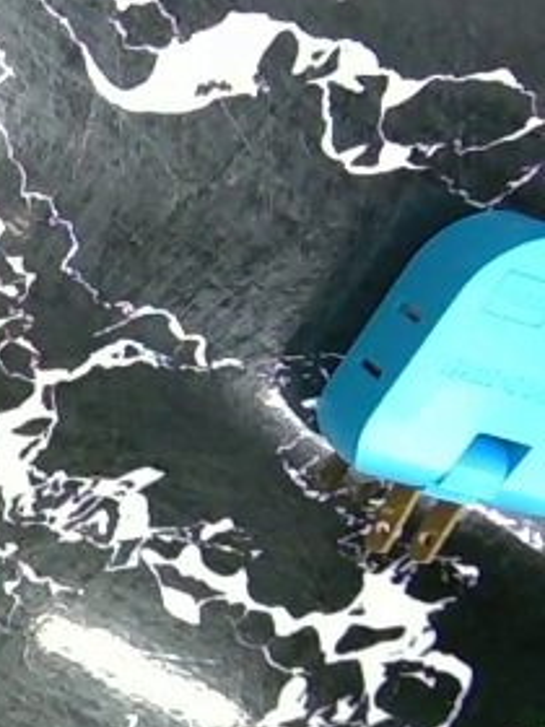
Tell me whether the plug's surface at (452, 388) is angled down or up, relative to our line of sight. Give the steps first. Normal (right, down, forward): x=0.46, y=0.46, z=-0.76
Result: down
